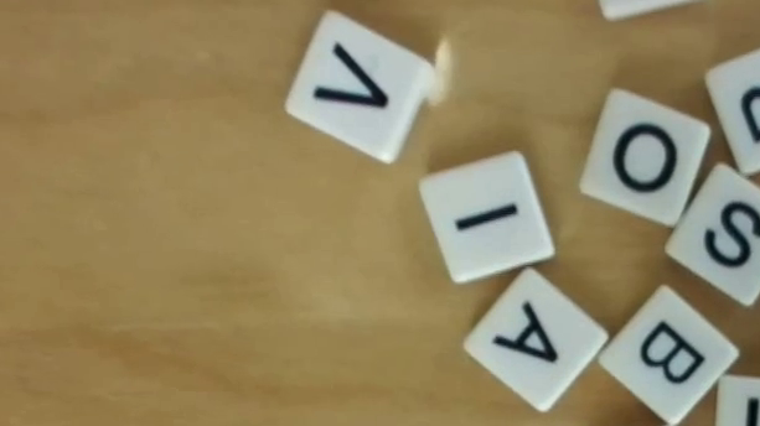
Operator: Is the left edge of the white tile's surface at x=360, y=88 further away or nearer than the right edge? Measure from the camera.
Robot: further away
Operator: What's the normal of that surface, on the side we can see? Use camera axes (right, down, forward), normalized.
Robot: [-0.33, -0.07, -0.94]
